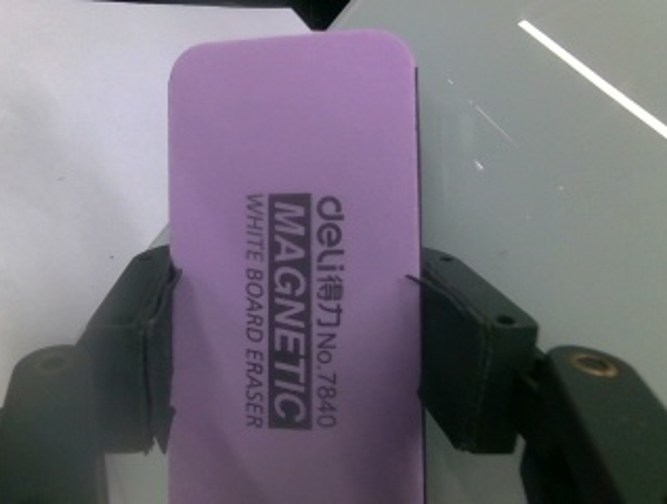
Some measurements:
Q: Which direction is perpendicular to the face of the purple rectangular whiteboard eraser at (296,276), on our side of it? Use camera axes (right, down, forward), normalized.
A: [0.03, -0.04, -1.00]
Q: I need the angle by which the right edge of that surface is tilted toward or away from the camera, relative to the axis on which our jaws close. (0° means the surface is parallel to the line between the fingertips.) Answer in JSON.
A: {"direction": "toward", "degrees": 9}
